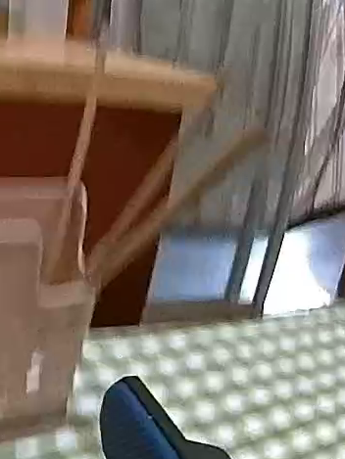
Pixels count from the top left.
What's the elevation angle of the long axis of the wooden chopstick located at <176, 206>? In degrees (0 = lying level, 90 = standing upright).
52 degrees.
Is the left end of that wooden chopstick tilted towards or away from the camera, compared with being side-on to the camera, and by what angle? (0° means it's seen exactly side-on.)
Away by 10 degrees.
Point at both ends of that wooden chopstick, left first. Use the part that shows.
<88, 281> and <261, 127>
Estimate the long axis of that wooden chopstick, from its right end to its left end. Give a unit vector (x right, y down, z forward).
[-0.76, 0.62, 0.20]
